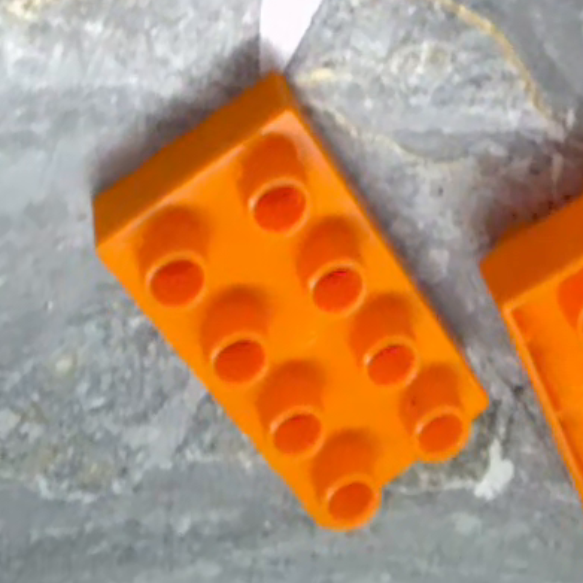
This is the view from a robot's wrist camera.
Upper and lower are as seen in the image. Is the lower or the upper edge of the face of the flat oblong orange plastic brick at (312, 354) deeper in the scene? lower
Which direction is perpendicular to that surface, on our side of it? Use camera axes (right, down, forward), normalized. [0.27, 0.61, -0.74]
